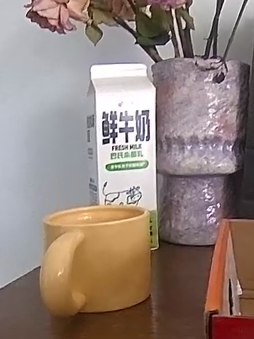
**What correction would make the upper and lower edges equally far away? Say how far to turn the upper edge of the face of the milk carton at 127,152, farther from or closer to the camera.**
Turn it 1 degree farther from the camera.

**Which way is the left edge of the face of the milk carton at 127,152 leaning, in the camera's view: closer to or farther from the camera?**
Closer.

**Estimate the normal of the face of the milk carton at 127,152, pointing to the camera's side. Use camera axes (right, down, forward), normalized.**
[0.23, 0.05, -0.97]

